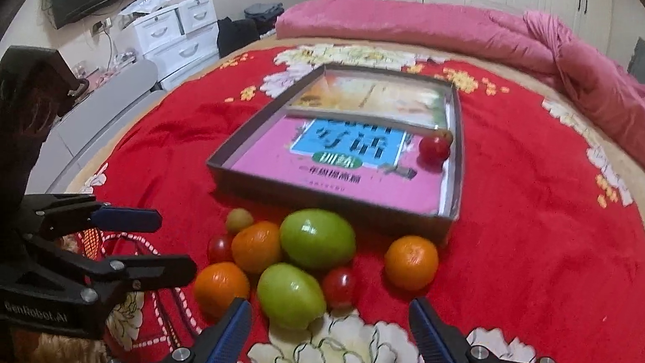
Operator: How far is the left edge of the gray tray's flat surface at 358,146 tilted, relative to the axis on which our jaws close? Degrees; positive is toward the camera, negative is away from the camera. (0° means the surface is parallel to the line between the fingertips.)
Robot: -5
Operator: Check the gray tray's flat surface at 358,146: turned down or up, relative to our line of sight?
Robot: Up
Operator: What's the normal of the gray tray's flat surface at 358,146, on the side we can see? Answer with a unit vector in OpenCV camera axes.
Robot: (-0.11, -0.71, -0.70)
